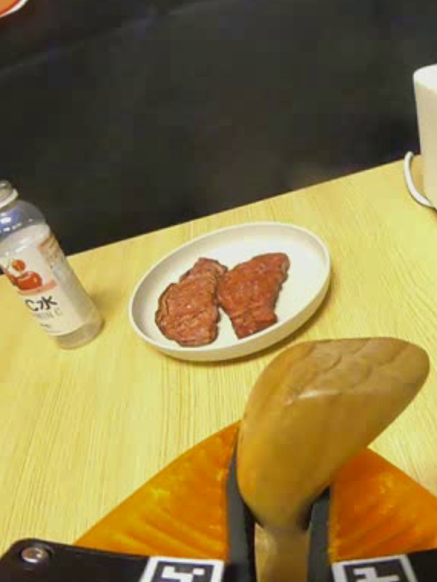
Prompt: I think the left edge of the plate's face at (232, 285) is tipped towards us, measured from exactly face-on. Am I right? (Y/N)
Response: N

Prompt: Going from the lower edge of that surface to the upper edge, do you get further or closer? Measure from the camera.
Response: Further.

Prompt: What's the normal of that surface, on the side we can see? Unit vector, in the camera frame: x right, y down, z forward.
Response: x=-0.34, y=-0.73, z=-0.60

